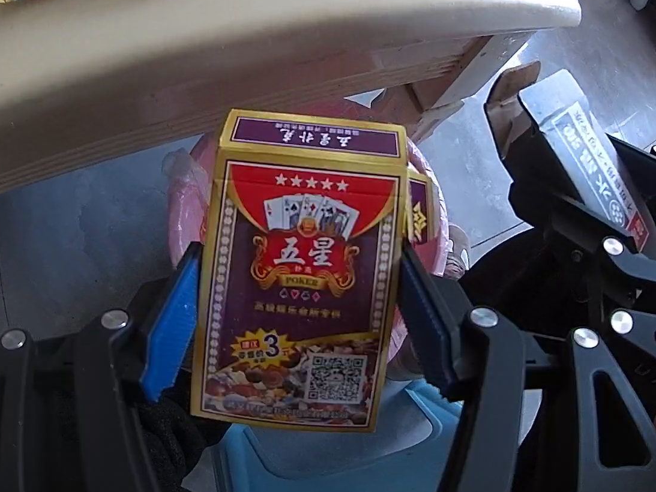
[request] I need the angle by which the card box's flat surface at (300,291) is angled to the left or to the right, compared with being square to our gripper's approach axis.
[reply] left by 1°
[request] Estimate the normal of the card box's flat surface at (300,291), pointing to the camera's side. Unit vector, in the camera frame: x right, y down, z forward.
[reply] (0.07, 0.01, -1.00)
